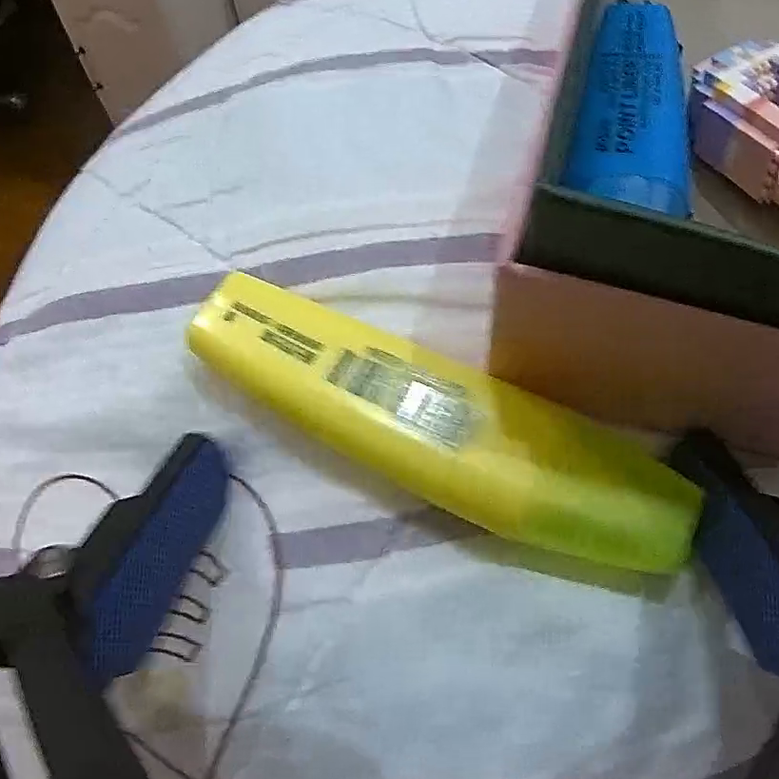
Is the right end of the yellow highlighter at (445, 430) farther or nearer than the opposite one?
nearer
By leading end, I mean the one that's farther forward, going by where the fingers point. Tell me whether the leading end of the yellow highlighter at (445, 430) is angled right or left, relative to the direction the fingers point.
left
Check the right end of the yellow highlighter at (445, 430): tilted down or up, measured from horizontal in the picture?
down
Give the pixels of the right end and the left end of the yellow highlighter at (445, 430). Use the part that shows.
(694, 543) and (204, 298)
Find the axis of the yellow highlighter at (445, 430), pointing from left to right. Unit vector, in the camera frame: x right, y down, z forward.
[0.85, 0.44, -0.28]
